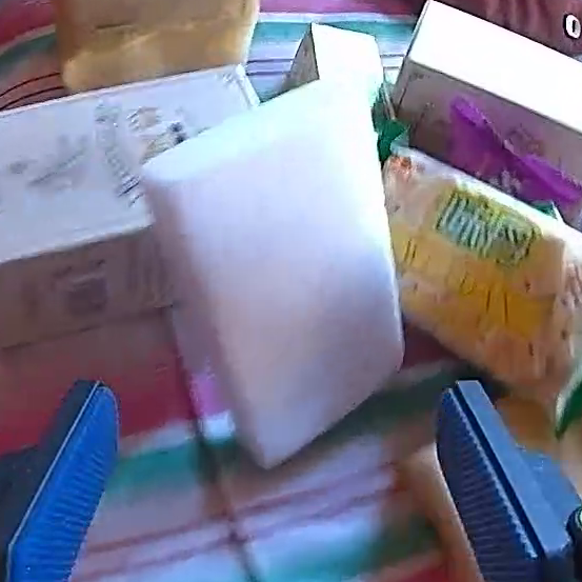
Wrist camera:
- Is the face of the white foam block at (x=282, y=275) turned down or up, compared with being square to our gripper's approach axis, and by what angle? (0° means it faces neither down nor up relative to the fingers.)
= 4° down
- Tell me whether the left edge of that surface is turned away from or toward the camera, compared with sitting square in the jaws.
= toward
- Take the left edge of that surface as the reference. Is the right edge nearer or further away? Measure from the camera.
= further away
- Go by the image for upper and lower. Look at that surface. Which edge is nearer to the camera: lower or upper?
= upper
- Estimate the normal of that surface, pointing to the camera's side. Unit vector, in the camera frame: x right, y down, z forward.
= x=0.55, y=0.36, z=-0.75
